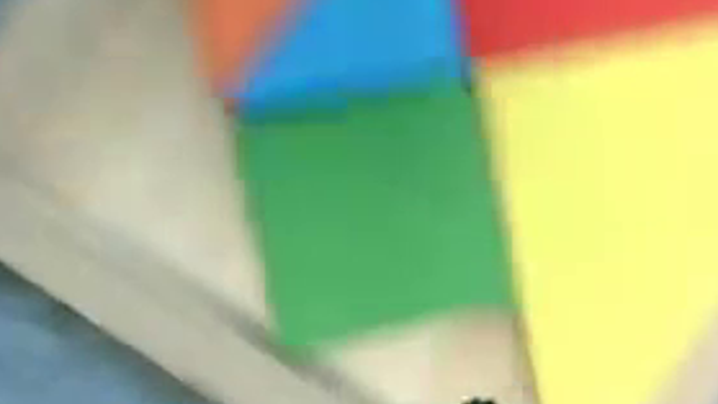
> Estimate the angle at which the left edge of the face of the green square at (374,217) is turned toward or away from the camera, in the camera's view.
away by 7 degrees
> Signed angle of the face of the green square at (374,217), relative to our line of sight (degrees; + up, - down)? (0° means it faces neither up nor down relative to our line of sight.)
-2
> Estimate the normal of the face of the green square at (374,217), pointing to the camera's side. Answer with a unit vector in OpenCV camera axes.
x=-0.14, y=0.01, z=-0.99
